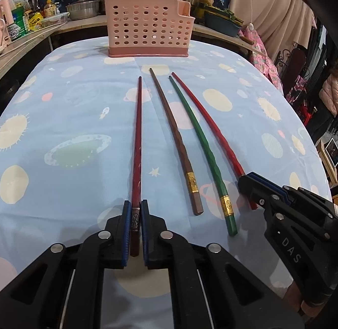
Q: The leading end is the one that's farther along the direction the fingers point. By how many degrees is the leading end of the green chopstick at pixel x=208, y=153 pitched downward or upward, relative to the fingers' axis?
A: up by 46°
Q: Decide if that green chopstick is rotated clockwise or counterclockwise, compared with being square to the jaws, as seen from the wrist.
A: CCW
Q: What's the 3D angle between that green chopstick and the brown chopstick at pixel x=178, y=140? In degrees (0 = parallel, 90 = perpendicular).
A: 1°
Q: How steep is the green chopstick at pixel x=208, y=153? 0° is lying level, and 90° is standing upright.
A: 0°
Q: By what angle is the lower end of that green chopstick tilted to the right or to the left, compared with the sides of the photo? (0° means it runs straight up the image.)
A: right by 22°
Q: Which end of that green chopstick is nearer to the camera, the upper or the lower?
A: lower
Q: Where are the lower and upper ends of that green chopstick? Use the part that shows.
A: x=233, y=235 and x=169, y=76
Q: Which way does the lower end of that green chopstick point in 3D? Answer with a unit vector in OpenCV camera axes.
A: [0.24, 0.87, -0.43]
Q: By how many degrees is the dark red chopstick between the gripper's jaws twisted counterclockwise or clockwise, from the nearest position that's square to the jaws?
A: CW by 3°
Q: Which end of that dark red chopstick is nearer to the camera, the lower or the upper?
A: lower
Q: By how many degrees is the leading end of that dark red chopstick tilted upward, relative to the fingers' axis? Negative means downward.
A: 46
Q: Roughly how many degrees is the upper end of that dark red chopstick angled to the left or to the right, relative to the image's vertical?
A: right by 2°
